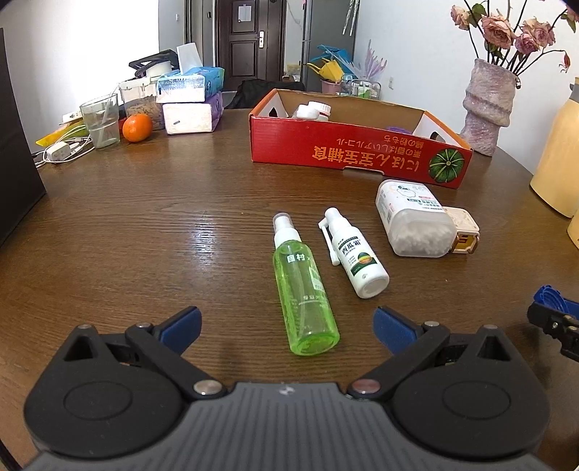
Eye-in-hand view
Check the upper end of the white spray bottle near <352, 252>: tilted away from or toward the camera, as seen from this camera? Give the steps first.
Ends: upper <324, 211>; lower <379, 293>
Axis, lower to upper (right, down, forward): (-0.26, -0.58, 0.77)
Result: Away
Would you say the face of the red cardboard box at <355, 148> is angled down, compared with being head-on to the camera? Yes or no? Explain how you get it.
Normal (right, down, forward): (-0.10, 0.69, -0.71)
Result: Yes
